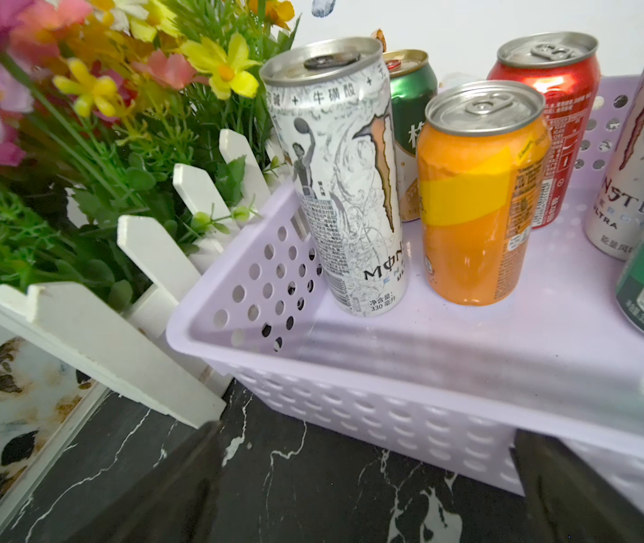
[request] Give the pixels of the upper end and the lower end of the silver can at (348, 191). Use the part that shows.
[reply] (319, 42) and (371, 315)
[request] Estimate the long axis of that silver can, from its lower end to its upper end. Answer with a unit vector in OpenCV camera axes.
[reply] x=-0.24, y=-0.72, z=-0.65
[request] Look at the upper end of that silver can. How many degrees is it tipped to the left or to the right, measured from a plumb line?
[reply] 4 degrees right
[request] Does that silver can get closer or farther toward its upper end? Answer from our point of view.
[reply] closer
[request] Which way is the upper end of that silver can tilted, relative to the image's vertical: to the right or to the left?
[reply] left
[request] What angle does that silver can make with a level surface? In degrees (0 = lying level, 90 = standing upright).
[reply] 86 degrees
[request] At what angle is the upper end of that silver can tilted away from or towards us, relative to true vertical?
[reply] 2 degrees away
